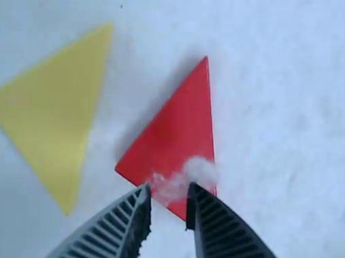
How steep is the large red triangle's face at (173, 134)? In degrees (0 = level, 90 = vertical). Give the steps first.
Normal (right, down, forward): [-0.02, 0.26, -0.96]
Up: [-0.03, 0.27, -0.96]
Result: 0°.
